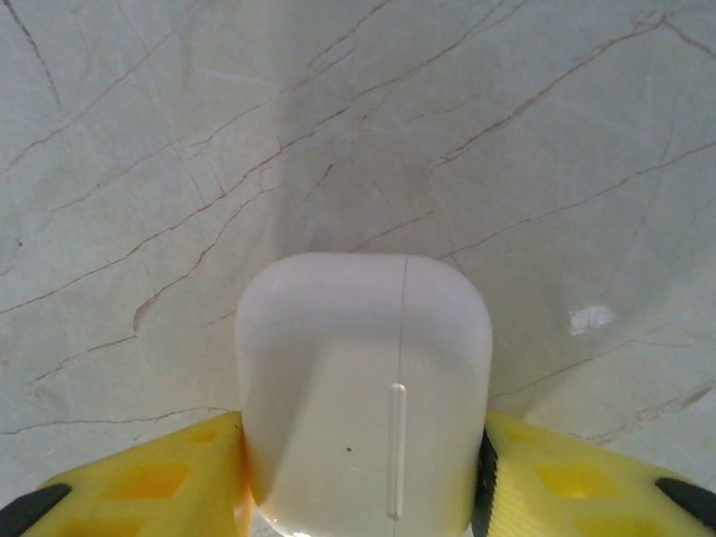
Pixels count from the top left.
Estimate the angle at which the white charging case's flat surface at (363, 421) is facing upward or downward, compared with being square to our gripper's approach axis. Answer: 11 deg upward.
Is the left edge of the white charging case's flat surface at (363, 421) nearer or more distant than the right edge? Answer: More distant.
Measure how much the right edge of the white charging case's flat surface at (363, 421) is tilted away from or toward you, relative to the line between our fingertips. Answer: 8 deg toward me.
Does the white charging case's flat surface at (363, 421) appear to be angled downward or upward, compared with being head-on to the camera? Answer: Downward.
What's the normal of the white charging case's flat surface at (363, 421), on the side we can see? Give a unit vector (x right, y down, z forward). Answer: x=-0.13, y=0.26, z=-0.95
